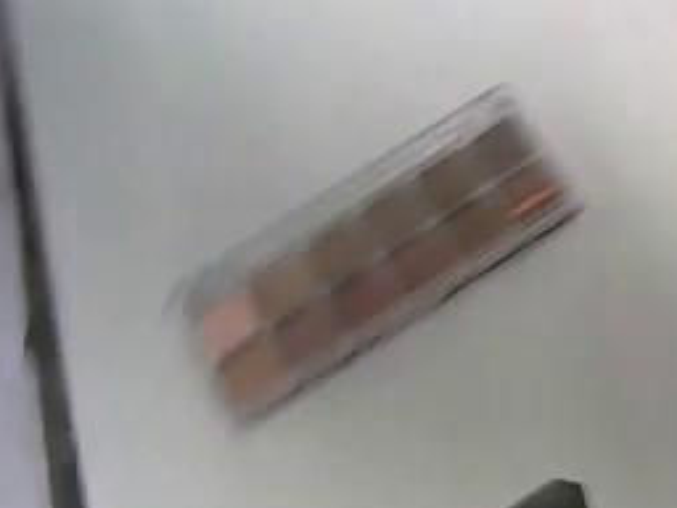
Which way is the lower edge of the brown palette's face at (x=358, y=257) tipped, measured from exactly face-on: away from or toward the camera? toward the camera
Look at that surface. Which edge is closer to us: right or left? the right edge
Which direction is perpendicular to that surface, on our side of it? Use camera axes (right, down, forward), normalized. (-0.48, -0.42, -0.77)
